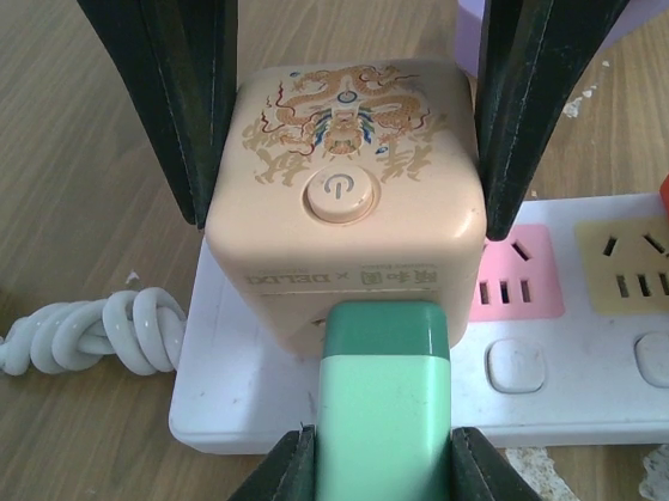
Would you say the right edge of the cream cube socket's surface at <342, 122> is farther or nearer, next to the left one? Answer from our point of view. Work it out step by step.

Normal (right, down, forward): (-0.15, -0.53, -0.84)
Result: nearer

